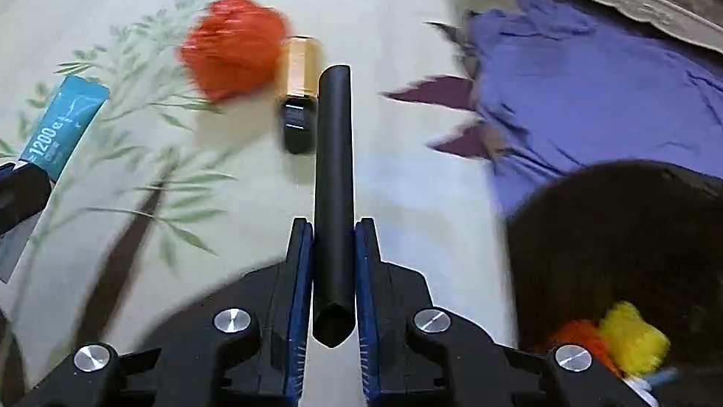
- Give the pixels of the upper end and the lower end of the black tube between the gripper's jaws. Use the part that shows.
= (334, 65) and (334, 347)
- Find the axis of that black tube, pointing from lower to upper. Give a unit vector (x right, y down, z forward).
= x=-0.04, y=-0.84, z=0.54
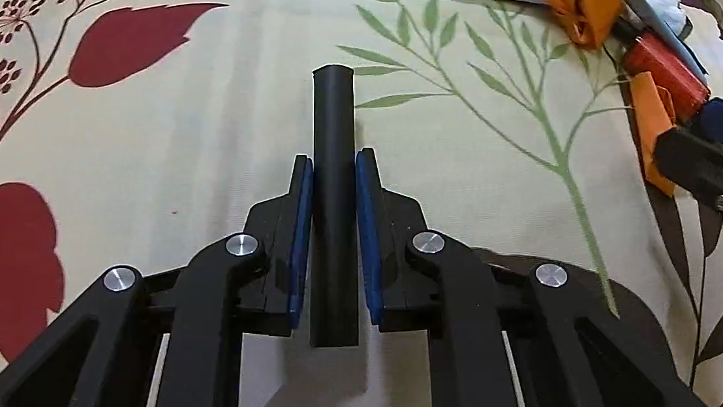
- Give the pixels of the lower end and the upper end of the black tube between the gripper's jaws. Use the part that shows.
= (333, 347) and (332, 65)
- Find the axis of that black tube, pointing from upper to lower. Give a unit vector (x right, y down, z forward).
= x=0.03, y=0.96, z=-0.29
